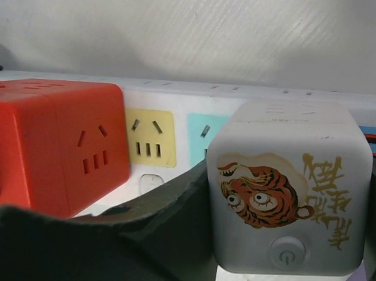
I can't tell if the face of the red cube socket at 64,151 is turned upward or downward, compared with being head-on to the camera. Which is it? down
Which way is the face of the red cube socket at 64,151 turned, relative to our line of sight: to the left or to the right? right
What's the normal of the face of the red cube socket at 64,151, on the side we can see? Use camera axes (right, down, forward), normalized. x=0.86, y=0.11, z=-0.50
